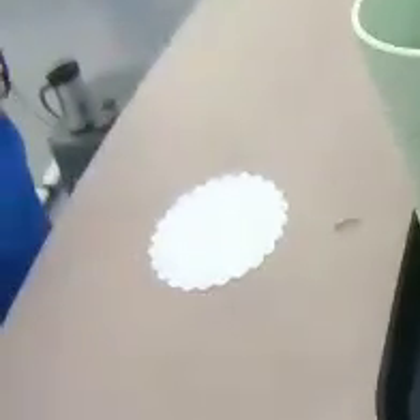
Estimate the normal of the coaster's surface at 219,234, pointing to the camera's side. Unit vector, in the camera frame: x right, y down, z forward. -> (-0.36, -0.71, -0.61)
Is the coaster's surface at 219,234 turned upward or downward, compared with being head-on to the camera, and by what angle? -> Up by 47°
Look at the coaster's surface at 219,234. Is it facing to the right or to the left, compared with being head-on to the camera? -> Left
